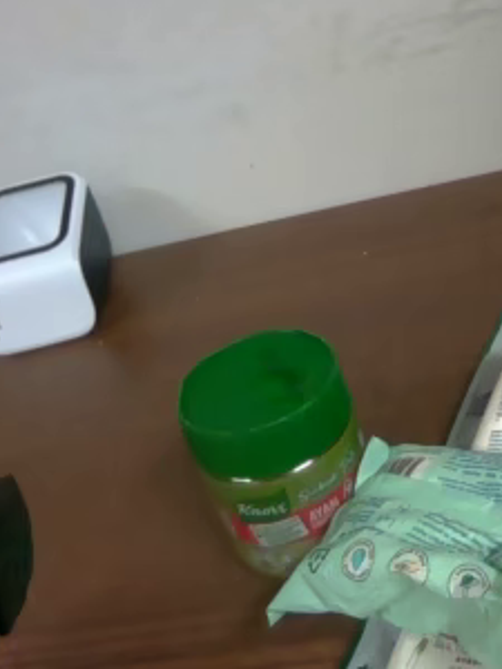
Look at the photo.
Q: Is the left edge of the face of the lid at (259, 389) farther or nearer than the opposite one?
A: Farther
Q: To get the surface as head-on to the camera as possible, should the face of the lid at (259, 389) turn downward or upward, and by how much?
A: Turn it downward by 51 degrees
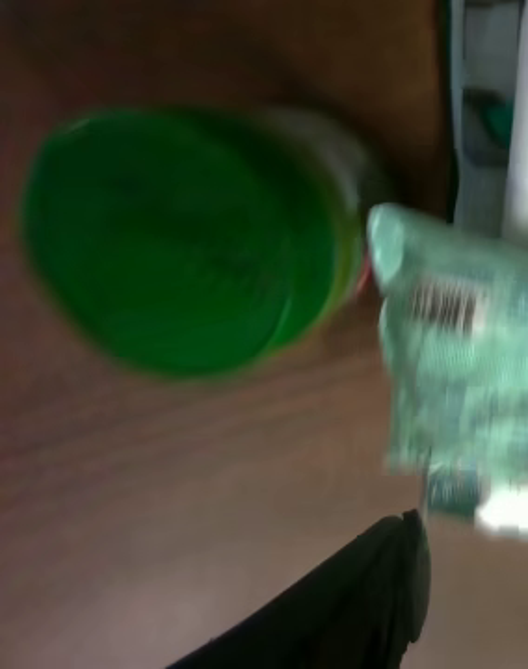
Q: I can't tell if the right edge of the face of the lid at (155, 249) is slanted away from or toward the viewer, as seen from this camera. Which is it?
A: Toward the viewer
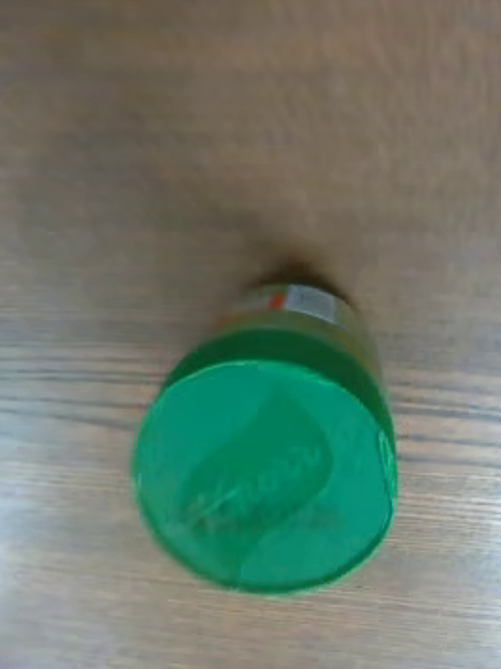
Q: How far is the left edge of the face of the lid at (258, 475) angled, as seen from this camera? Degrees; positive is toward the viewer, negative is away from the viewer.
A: -8
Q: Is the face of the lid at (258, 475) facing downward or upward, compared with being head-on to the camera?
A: Downward
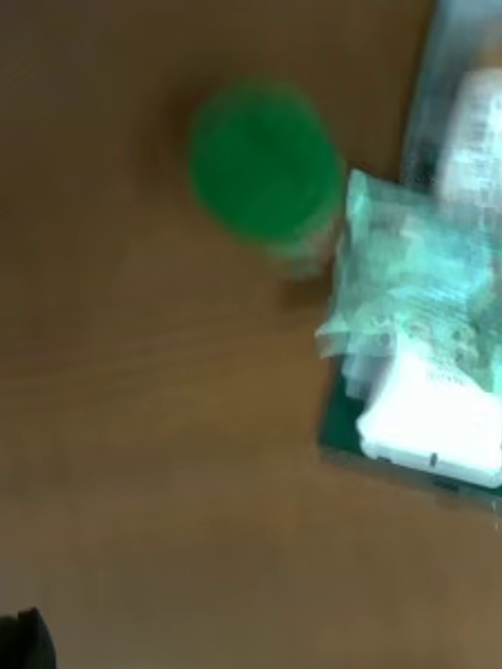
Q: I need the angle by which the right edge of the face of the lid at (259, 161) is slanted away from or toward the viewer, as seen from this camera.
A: Toward the viewer by 17 degrees
